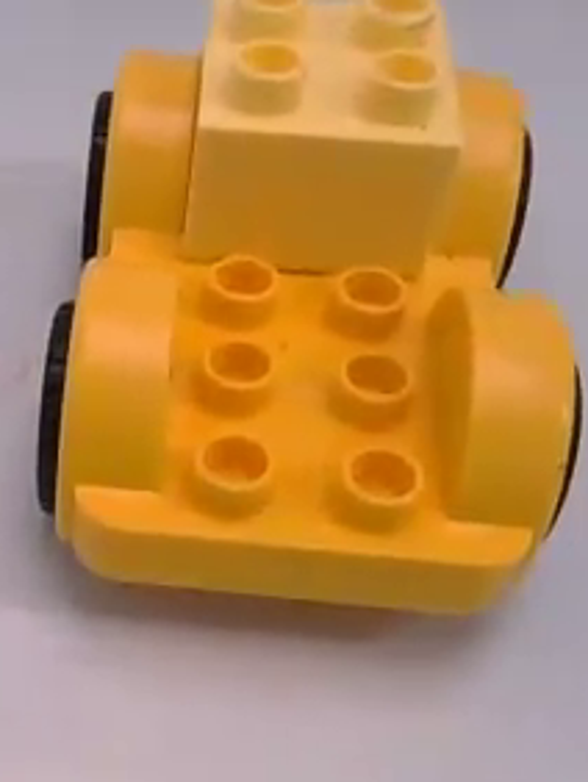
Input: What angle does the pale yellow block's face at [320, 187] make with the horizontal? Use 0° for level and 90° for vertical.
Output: 81 degrees
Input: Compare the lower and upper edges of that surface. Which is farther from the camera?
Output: The lower edge
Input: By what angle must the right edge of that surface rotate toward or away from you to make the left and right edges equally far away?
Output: Turn it toward me by 7 degrees
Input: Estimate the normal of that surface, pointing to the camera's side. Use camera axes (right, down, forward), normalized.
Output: [0.08, 0.55, -0.83]
